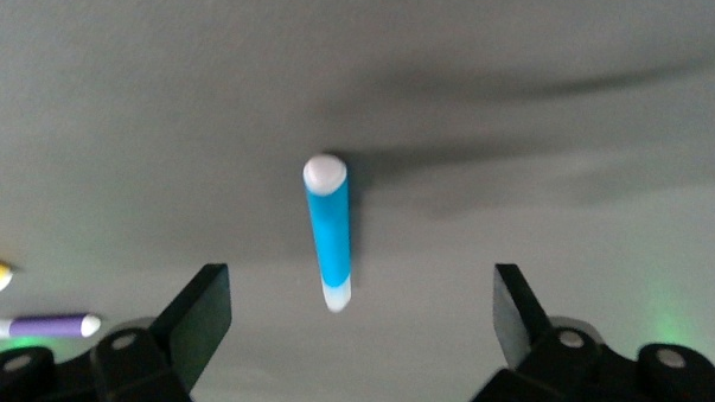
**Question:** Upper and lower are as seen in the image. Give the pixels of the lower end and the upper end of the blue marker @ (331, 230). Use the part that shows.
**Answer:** (339, 311) and (324, 154)

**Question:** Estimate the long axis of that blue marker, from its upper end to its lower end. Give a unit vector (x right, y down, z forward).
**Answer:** x=0.00, y=0.51, z=0.86

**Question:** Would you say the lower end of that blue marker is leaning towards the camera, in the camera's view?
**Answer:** No.

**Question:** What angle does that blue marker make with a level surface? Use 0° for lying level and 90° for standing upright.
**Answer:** 1°.

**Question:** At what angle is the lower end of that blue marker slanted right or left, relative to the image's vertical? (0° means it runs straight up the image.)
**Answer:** Right by 5°.

